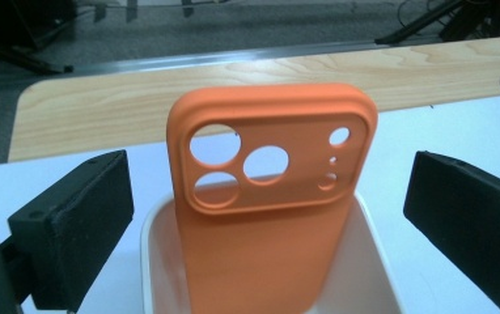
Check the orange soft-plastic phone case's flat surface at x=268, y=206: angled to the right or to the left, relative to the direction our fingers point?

To the right

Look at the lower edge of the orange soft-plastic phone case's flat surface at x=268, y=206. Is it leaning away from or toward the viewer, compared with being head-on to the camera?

Away from the viewer

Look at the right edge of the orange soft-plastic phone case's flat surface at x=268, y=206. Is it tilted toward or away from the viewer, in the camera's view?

Away from the viewer

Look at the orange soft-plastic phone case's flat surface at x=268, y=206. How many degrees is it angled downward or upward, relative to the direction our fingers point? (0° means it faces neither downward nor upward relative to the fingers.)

Downward by 19°

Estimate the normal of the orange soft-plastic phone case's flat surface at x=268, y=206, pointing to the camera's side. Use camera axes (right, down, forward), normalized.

(0.18, 0.58, -0.79)

